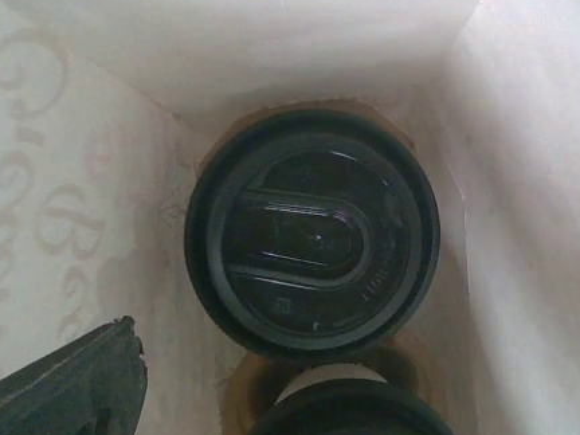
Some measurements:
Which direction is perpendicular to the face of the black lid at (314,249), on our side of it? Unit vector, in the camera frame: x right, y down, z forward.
[-0.09, 0.15, -0.99]
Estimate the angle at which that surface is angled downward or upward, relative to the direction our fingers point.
23 degrees up.
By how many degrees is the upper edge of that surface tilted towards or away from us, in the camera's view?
12 degrees towards.
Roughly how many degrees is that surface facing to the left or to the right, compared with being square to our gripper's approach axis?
5 degrees right.
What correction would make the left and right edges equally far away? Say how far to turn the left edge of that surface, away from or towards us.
Turn it 2 degrees towards us.
